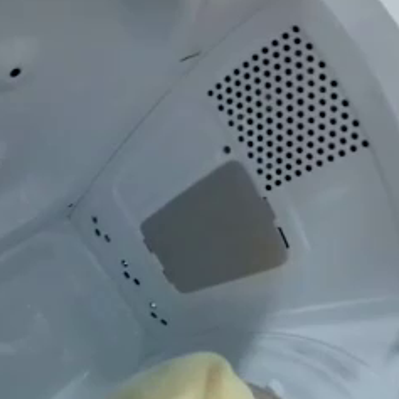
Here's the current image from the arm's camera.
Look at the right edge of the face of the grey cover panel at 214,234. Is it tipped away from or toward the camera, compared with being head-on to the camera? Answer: toward
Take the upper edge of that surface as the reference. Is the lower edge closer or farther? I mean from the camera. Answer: farther
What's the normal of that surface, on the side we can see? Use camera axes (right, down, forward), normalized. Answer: (-0.49, 0.24, -0.84)
